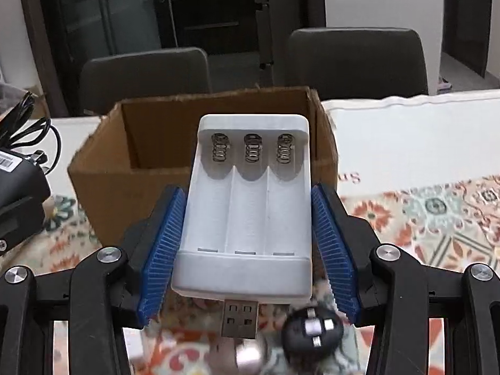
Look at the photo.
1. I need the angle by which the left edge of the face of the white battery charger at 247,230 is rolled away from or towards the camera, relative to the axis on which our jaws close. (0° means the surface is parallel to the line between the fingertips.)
Away from the camera by 3°
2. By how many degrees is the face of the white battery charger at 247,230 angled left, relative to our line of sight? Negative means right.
3
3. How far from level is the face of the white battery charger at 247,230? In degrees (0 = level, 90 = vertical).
18°
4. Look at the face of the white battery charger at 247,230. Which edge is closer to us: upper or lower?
The lower edge
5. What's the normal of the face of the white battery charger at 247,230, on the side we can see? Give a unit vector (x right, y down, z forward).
[-0.04, -0.55, -0.83]
